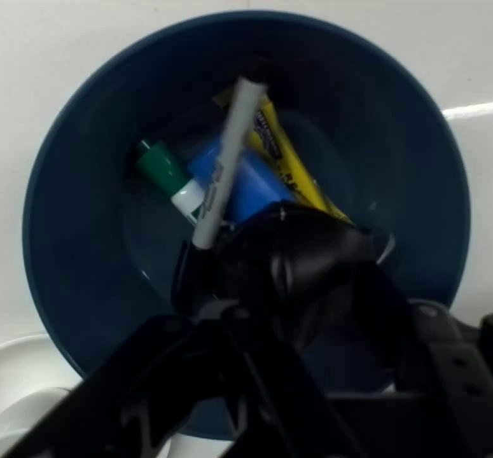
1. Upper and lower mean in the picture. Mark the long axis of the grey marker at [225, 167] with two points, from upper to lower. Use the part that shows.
[251, 79] and [202, 250]
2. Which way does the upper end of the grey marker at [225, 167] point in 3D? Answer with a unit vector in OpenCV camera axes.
[0.29, -0.94, -0.18]
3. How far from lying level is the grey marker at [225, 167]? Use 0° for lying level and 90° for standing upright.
3 degrees.
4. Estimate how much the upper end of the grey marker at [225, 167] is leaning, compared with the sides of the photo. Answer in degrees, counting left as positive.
-16
